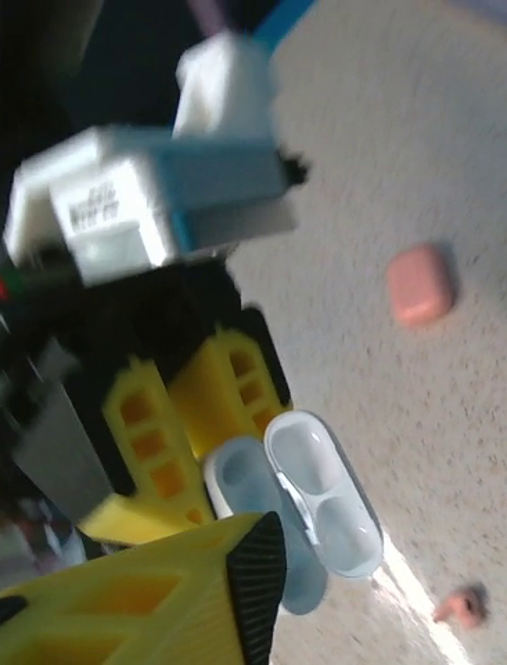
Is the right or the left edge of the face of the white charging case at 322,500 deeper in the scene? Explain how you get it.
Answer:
Normal (right, down, forward): [-0.36, 0.09, -0.93]
Result: left
